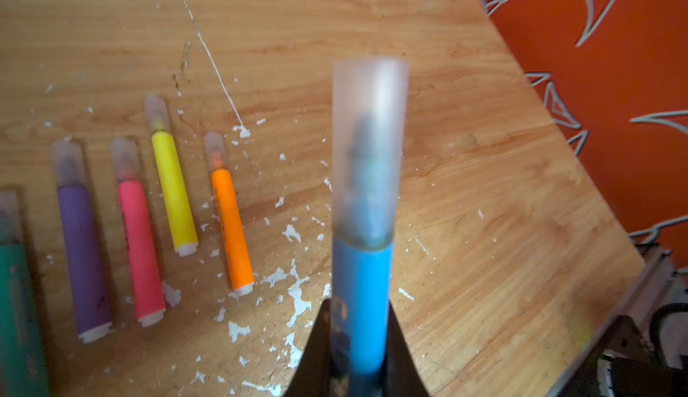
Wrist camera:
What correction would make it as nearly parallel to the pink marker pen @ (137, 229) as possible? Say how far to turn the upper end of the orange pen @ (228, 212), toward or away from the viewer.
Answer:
turn it toward the viewer by 3°
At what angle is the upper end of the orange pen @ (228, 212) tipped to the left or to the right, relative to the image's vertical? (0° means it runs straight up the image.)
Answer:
left by 12°
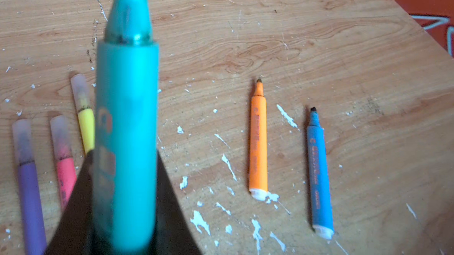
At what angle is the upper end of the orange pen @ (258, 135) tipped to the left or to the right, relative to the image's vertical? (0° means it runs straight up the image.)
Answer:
0°
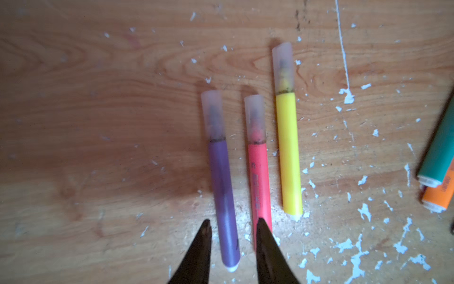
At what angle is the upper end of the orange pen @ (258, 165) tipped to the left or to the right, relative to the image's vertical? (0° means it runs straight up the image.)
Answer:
left by 5°
